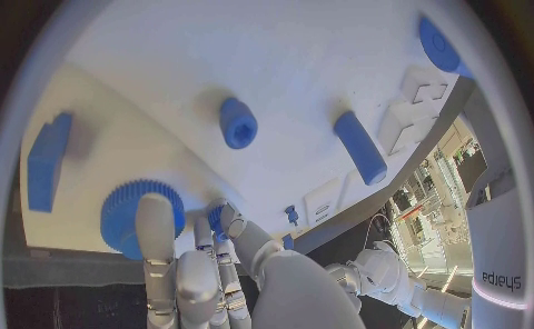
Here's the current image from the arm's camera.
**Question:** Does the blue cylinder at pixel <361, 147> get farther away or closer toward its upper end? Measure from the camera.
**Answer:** Farther away.

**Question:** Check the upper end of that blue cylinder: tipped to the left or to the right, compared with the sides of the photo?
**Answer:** To the left.

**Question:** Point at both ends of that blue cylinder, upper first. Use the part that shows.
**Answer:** <340, 116> and <379, 181>

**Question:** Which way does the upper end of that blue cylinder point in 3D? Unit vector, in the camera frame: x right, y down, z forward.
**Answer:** [-0.39, -0.72, 0.57]

